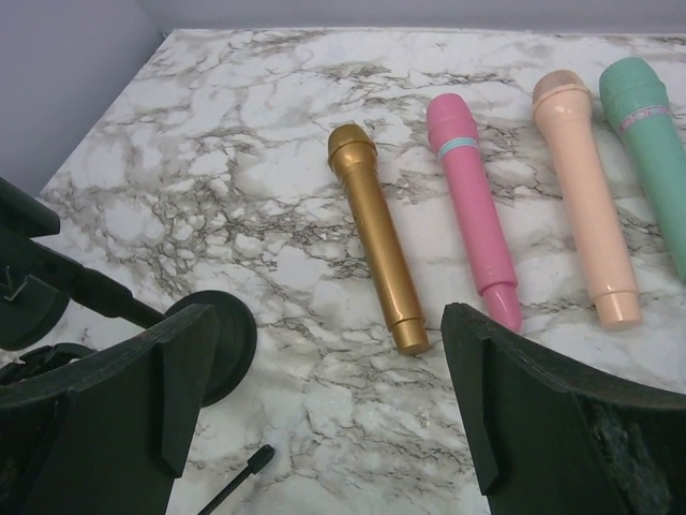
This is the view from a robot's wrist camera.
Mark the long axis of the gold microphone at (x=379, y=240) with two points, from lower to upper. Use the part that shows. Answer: (x=416, y=353) and (x=341, y=126)
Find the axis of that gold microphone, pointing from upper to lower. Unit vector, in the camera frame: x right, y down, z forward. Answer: x=0.23, y=0.84, z=-0.49
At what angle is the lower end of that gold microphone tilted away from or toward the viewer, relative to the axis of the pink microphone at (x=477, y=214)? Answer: 2 degrees toward the viewer
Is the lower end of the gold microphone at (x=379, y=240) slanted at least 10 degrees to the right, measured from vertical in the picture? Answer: Yes
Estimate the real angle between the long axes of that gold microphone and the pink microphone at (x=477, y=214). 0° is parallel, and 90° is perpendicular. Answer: 8 degrees
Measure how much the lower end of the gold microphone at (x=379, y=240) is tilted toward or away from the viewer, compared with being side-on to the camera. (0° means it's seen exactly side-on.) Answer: 33 degrees toward the viewer
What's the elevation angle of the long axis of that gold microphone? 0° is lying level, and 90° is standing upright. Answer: 3 degrees
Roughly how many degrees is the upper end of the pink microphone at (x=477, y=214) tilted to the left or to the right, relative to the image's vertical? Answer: 16 degrees to the left
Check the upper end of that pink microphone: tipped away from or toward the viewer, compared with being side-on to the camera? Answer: Away from the viewer
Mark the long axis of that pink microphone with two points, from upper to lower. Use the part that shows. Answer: (x=441, y=95) and (x=511, y=332)
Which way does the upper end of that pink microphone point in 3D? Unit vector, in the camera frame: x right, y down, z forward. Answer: x=-0.11, y=-0.89, z=0.45
